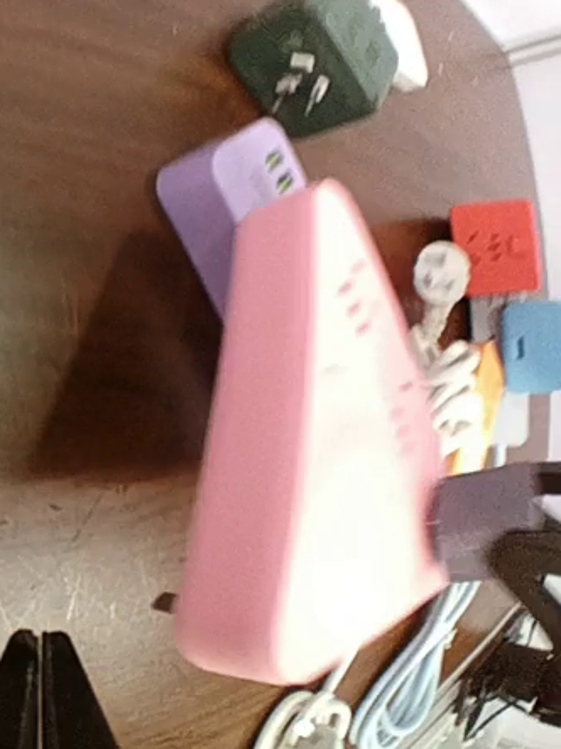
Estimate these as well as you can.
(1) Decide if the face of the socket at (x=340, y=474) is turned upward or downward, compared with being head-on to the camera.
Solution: up
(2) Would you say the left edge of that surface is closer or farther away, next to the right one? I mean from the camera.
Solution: closer
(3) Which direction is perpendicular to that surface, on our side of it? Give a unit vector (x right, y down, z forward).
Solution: x=0.82, y=-0.19, z=-0.55
